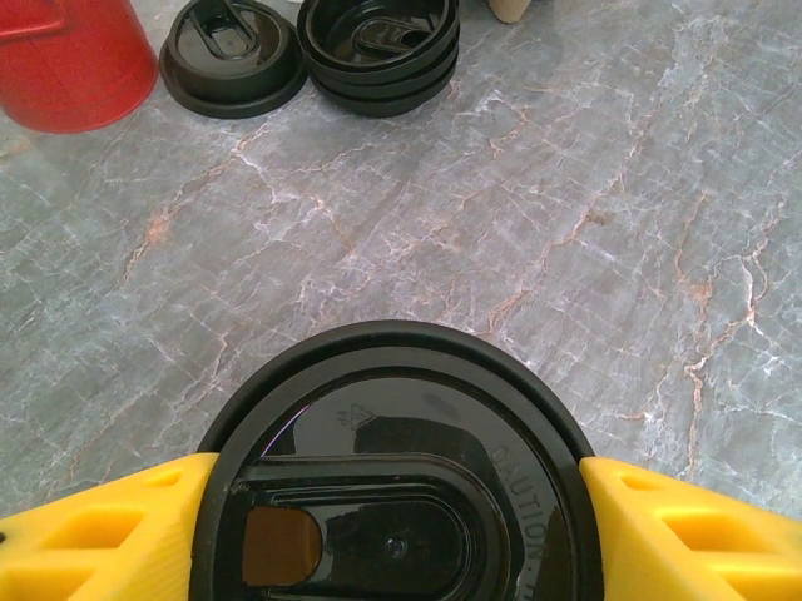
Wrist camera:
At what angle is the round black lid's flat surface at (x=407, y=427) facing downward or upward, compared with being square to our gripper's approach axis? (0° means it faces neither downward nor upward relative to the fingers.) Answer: 45 degrees upward
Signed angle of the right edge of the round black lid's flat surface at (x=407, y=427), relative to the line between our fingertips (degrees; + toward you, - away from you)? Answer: -2
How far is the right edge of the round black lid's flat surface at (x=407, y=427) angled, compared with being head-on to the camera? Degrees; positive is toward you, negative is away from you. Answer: -2
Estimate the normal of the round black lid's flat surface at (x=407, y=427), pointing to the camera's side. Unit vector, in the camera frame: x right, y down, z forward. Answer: [0.02, -0.33, -0.95]
